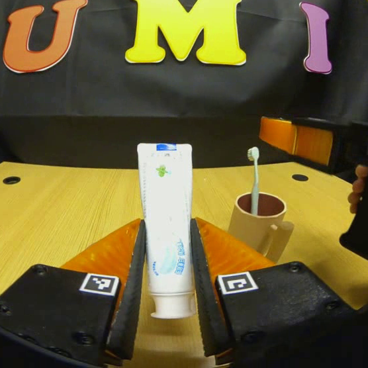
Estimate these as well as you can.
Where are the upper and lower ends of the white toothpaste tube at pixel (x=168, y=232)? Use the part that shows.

(x=162, y=143) and (x=175, y=319)

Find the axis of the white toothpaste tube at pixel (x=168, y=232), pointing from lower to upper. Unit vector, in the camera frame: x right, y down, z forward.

x=-0.08, y=-0.99, z=0.12

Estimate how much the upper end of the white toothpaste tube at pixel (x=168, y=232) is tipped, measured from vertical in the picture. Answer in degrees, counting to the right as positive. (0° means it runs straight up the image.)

-4

